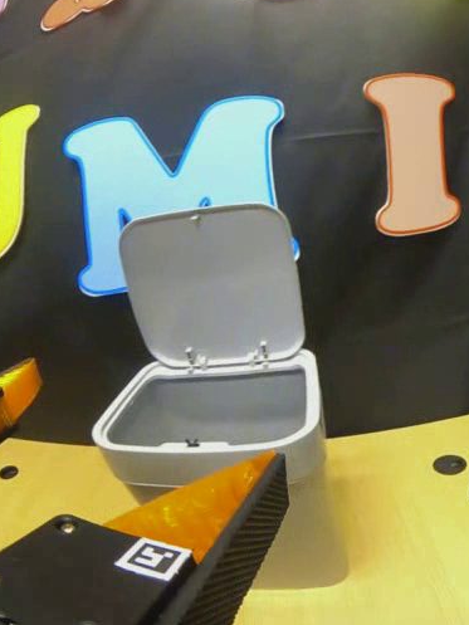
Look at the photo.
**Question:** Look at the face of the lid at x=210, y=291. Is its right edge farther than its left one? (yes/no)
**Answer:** no

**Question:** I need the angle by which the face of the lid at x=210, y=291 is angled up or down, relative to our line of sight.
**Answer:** down by 23°

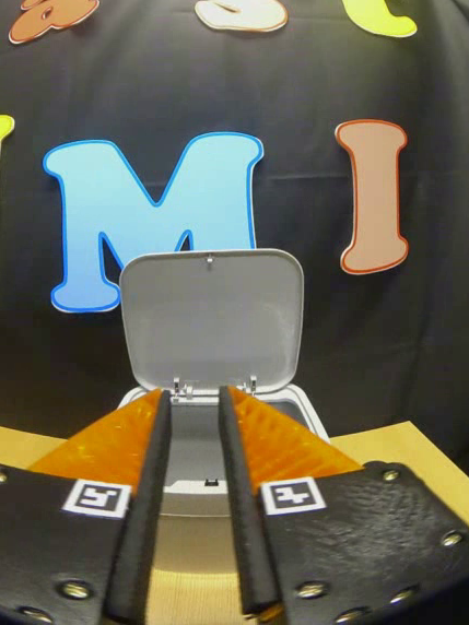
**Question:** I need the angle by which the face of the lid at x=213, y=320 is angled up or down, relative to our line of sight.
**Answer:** down by 28°

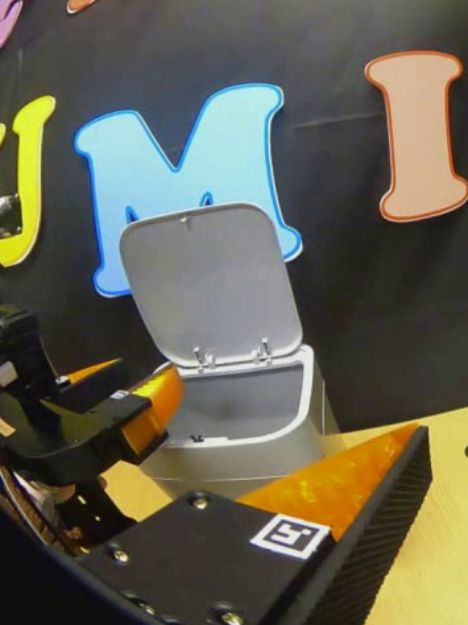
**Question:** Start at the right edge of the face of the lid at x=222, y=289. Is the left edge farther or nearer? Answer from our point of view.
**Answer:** farther

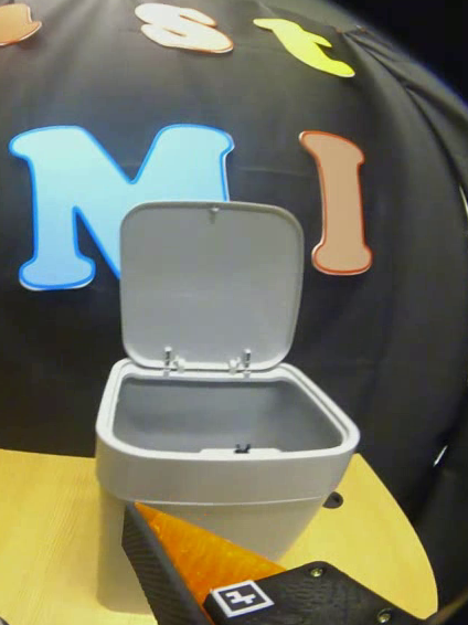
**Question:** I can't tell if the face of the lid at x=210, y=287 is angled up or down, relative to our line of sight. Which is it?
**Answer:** down

